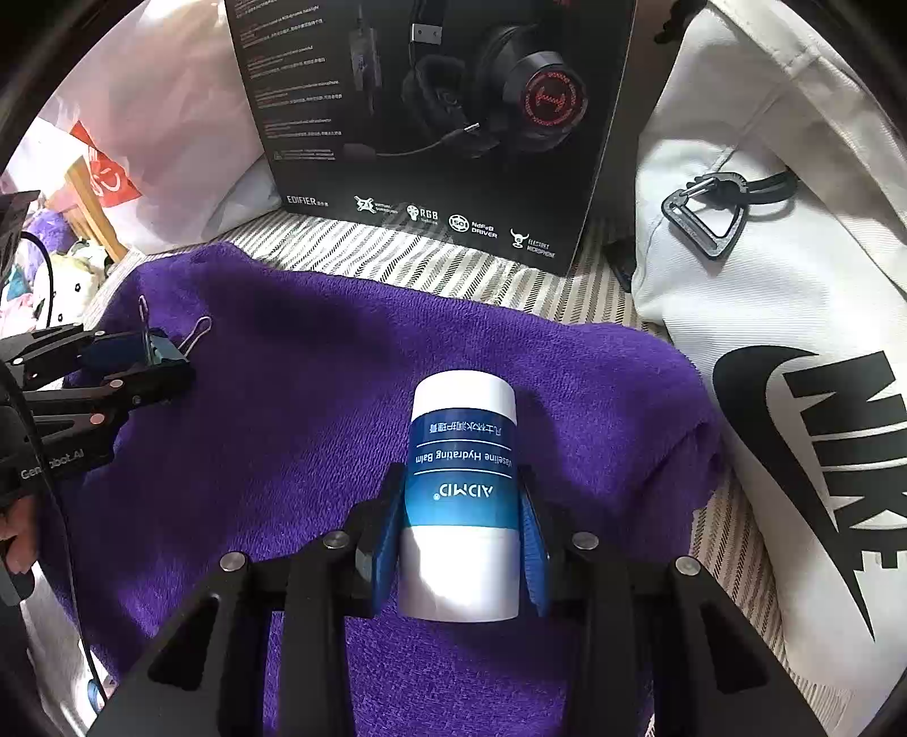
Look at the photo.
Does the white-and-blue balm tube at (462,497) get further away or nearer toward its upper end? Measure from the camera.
Further away.

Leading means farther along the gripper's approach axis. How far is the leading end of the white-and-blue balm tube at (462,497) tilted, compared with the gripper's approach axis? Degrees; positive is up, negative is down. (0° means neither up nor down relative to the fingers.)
47

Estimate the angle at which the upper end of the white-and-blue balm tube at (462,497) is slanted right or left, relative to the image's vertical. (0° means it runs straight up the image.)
1° left.

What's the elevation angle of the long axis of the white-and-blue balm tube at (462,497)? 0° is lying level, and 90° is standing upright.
2°.

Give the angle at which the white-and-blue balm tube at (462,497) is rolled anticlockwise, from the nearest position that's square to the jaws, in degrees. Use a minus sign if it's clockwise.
1

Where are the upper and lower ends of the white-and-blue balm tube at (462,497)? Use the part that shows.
(460,371) and (464,622)

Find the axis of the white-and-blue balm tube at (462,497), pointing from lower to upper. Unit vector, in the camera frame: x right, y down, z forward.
(-0.01, -0.86, 0.51)

